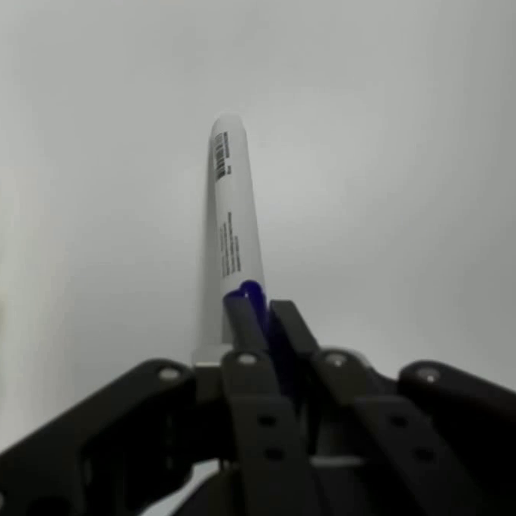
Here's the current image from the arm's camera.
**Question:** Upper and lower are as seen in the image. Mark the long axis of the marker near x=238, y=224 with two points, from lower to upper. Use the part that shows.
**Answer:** x=250, y=330 and x=225, y=114

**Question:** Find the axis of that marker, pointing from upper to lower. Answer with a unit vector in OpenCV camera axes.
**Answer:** x=0.10, y=0.67, z=-0.73

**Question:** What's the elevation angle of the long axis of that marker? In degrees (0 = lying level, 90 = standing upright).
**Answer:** 48 degrees

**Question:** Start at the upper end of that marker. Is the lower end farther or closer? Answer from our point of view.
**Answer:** Closer

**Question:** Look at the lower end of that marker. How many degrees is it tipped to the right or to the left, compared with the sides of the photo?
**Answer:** Right by 7 degrees

